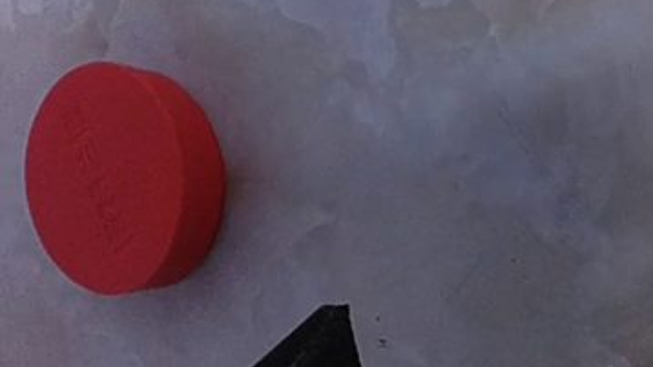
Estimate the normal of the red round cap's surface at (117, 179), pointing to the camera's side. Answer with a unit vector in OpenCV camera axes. x=-0.39, y=0.03, z=-0.92
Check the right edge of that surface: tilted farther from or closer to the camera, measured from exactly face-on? closer
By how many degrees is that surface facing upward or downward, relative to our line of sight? 1° down
